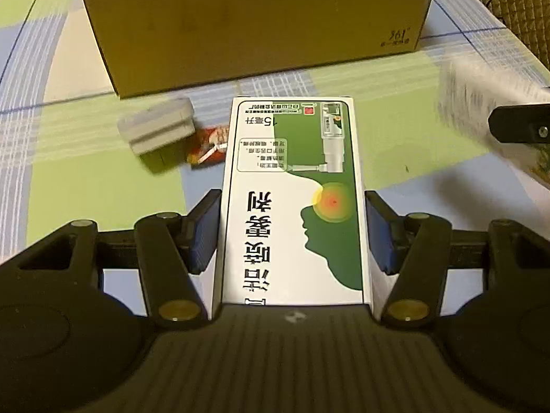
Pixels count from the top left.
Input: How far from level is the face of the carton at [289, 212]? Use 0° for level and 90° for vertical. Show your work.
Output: Normal (right, down, forward): (-0.05, -0.41, -0.91)
Up: (0.02, -0.44, -0.90)
Result: 4°.
